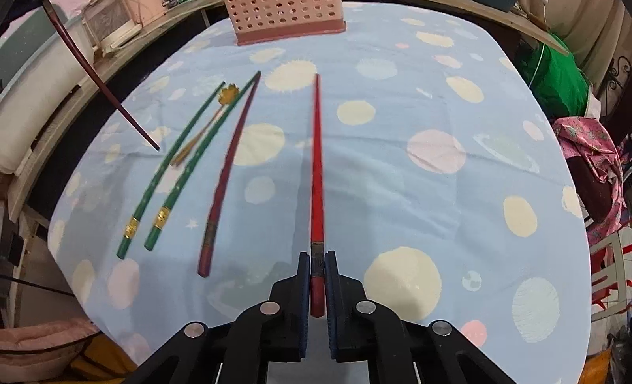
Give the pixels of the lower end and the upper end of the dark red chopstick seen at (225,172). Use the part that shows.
(202,276) and (260,72)
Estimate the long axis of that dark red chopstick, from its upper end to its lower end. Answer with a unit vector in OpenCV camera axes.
x=-0.03, y=0.85, z=-0.53
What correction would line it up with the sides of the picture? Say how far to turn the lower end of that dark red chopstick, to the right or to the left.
Turn it 16° to the right
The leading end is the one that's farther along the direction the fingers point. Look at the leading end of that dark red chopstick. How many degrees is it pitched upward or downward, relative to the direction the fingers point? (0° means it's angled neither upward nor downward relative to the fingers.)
45° upward
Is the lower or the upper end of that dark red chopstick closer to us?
The lower end
